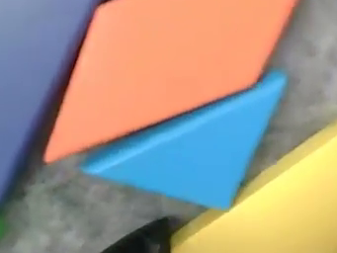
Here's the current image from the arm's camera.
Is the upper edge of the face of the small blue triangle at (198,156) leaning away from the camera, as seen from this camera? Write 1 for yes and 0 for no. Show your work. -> Normal (right, down, forward): (0.05, 0.34, -0.94)
Result: 0
